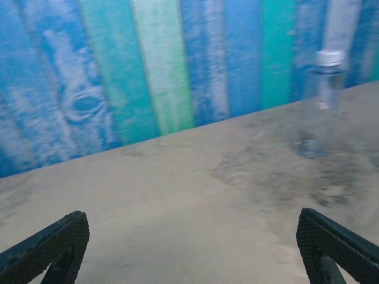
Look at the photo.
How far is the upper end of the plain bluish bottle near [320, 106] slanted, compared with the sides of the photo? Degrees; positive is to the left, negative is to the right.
-9

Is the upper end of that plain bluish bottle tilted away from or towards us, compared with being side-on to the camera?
towards

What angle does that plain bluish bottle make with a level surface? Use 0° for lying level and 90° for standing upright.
88°

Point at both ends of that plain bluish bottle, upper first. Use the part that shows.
[329, 49] and [311, 158]

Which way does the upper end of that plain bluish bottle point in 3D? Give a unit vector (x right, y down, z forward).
[-0.12, -0.87, -0.48]

